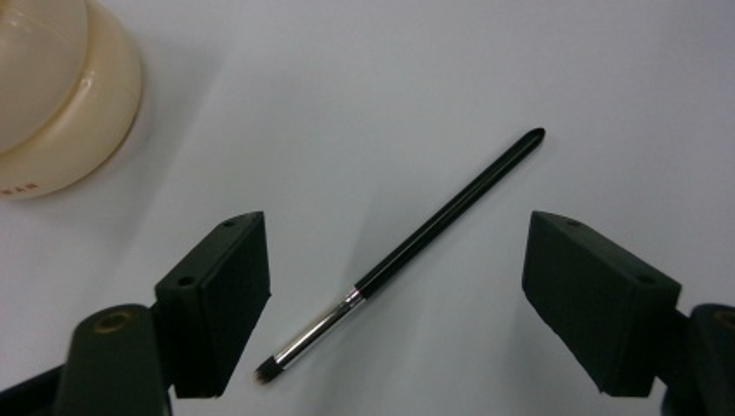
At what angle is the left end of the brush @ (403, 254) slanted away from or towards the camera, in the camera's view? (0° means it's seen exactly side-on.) 8 degrees towards the camera.
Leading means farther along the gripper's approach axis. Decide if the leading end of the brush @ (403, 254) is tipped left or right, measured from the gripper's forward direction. Right.
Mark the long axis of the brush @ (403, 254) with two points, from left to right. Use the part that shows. (259, 380) and (544, 130)
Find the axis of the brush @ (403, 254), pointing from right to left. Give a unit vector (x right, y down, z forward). (-0.76, 0.64, -0.12)
